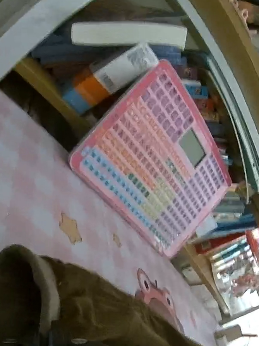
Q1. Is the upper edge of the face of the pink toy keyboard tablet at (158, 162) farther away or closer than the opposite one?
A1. Closer.

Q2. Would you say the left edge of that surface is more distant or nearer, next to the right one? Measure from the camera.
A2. Nearer.

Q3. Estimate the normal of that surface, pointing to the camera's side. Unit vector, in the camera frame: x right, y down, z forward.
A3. (0.55, 0.34, -0.76)

